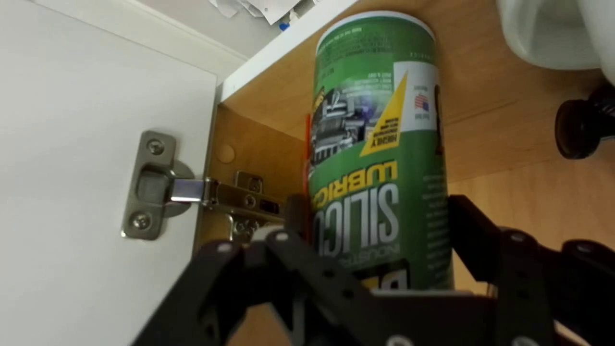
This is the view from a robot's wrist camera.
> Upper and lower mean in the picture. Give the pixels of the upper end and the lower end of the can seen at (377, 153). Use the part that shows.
(368, 11) and (387, 290)
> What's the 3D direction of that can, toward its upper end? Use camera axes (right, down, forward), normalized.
[0.00, -0.95, 0.31]
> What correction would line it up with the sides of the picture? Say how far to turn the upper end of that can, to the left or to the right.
Turn it 4 degrees right.
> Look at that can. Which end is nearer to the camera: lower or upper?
Lower.
